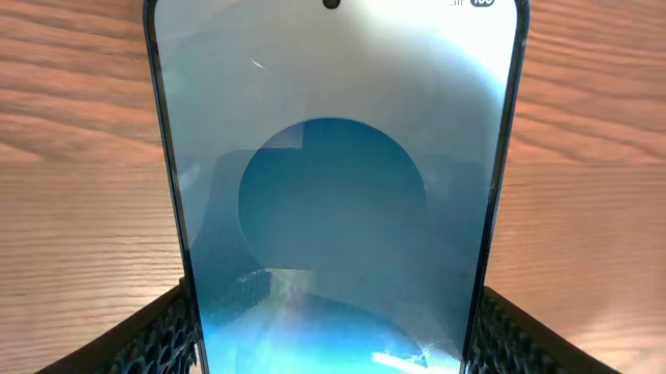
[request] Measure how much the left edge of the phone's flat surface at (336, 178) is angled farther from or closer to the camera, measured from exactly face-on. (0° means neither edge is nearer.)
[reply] 0 degrees
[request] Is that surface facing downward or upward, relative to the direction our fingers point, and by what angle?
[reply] 7 degrees up
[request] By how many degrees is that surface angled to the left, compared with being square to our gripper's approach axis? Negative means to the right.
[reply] 0
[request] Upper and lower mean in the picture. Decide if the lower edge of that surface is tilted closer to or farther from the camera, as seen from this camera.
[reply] farther
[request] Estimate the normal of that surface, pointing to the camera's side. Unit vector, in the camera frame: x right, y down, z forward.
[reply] [-0.02, 0.32, -0.95]
